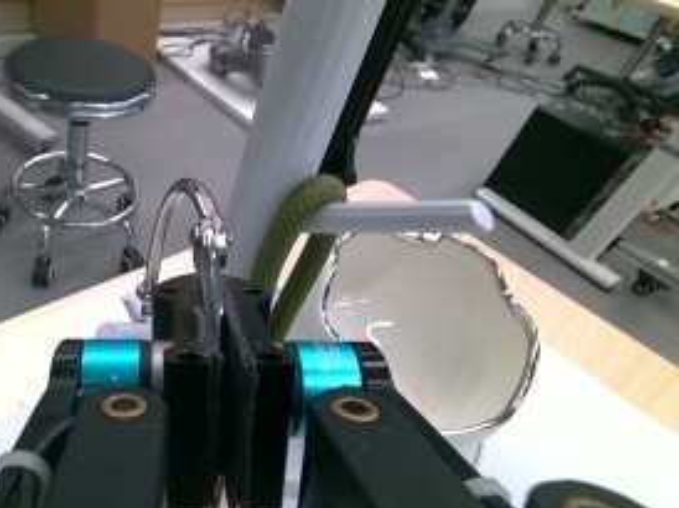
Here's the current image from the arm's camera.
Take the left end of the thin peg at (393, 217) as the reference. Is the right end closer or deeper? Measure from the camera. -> closer
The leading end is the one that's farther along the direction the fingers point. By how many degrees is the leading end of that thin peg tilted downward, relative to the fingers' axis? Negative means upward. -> 10
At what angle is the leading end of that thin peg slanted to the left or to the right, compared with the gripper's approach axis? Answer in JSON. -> {"direction": "left", "degrees": 36}
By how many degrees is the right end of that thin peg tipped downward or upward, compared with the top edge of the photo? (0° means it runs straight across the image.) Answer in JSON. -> {"direction": "up", "degrees": 1}
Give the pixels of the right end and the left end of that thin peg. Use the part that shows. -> (495, 216) and (303, 218)
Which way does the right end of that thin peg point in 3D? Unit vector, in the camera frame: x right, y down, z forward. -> [0.81, 0.05, -0.58]
